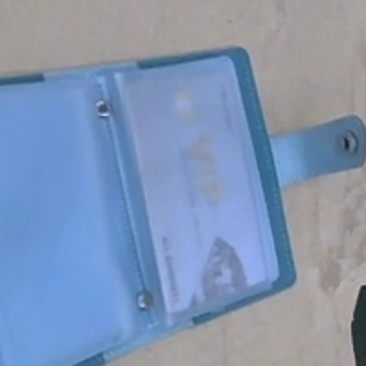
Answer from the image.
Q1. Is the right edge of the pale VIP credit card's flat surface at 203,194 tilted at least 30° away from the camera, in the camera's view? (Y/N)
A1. Y

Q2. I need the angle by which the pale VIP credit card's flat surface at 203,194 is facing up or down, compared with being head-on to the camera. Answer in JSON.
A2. {"direction": "up", "degrees": 6}

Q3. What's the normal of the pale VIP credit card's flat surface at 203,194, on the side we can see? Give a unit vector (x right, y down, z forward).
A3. [0.64, -0.09, -0.77]

